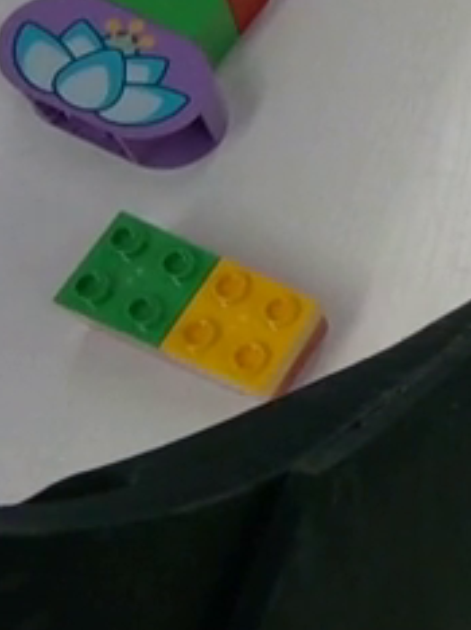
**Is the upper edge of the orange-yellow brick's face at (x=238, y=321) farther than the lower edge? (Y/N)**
Y

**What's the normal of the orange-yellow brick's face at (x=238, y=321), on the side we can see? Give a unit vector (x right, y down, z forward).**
(-0.13, -0.19, -0.97)

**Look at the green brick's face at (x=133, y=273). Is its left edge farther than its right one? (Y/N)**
Y

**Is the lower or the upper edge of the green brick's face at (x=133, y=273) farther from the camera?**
the upper edge

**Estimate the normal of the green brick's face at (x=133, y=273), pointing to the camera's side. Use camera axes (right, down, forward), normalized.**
(-0.17, -0.22, -0.96)

